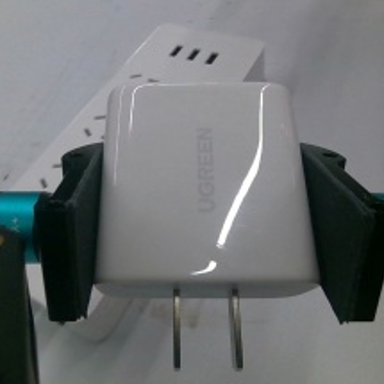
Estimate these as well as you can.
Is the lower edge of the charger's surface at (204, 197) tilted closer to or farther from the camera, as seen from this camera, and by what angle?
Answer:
Closer by 20 degrees
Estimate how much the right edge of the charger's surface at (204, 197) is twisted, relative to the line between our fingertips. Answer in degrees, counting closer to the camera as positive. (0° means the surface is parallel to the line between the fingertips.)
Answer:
3
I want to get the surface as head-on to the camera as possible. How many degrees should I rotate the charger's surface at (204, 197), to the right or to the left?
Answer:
Turn it left by 3 degrees
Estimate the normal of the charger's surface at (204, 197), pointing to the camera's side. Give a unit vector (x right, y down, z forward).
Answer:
x=0.02, y=-0.35, z=-0.93
